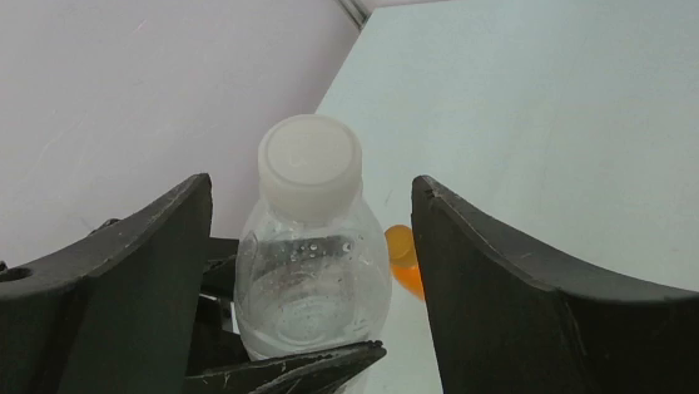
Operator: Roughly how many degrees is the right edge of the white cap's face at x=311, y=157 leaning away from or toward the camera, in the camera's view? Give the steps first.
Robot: Normal (right, down, forward): x=0.09, y=-0.44, z=-0.89
Result: 1 degree away
